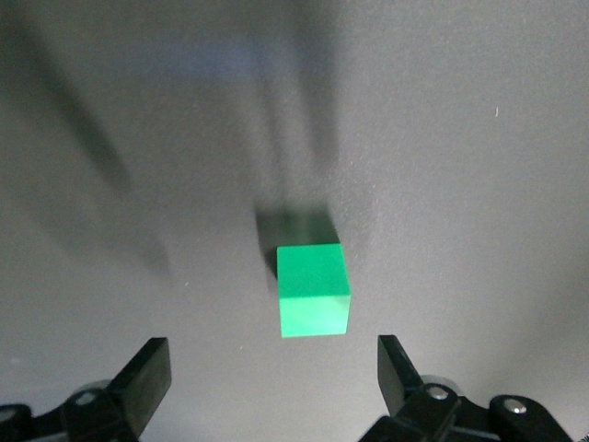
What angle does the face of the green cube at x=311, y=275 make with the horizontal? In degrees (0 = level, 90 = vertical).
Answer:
88 deg
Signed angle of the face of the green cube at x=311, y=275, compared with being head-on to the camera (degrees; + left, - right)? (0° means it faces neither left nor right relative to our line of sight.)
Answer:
0
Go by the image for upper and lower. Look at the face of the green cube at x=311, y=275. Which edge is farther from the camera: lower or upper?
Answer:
the upper edge
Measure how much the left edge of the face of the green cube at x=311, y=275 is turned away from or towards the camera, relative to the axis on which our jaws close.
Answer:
1 deg away from the camera
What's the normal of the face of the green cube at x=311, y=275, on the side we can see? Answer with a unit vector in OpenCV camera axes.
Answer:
[-0.04, -0.71, -0.70]
